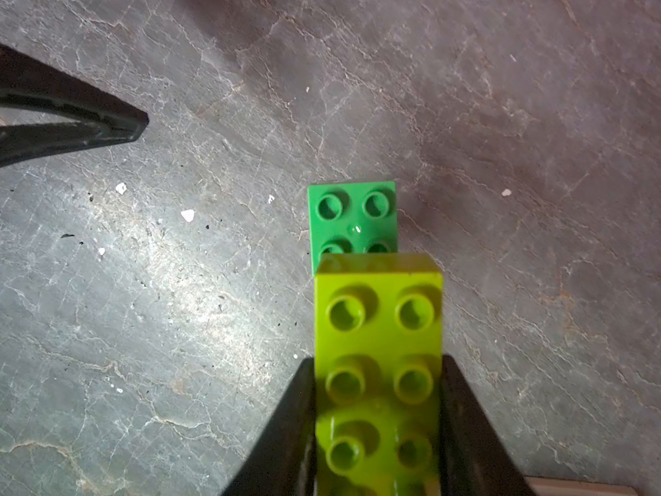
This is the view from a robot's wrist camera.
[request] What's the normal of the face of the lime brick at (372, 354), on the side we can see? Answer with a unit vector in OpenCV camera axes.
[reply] (-0.06, 0.19, -0.98)
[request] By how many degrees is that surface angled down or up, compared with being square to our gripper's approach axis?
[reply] 24° up
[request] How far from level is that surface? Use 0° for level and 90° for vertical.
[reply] 2°
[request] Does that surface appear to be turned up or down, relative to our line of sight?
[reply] down
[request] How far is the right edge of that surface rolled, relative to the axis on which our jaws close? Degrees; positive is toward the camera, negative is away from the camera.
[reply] -4
